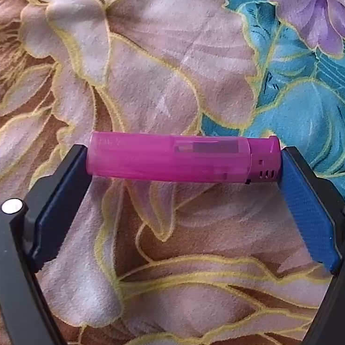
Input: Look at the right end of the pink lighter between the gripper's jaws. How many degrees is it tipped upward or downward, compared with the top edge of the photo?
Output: Down by 1°
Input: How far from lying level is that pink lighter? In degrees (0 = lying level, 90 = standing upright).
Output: 5°
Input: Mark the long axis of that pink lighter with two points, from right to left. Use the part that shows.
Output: (280, 157) and (87, 155)
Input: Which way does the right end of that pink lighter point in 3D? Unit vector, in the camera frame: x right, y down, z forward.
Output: [1.00, 0.02, -0.01]
